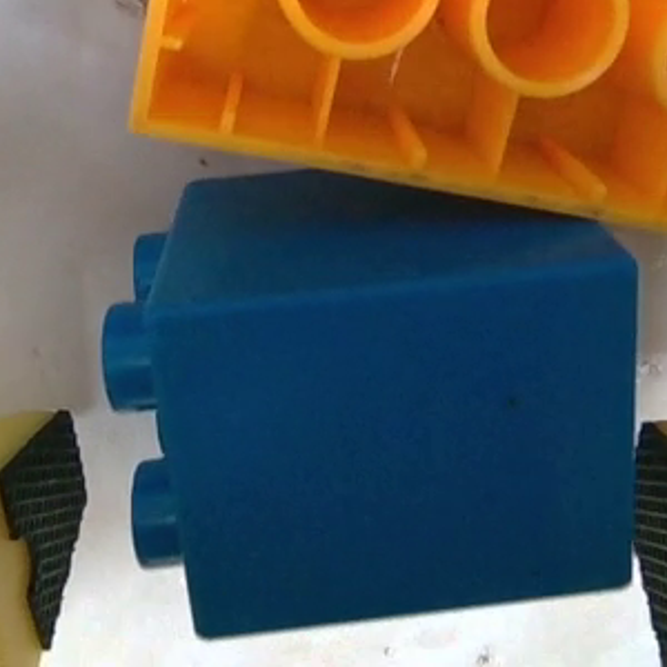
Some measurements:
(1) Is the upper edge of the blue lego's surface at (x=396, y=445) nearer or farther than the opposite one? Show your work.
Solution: Normal (right, down, forward): [0.06, 0.45, -0.89]
Result: nearer
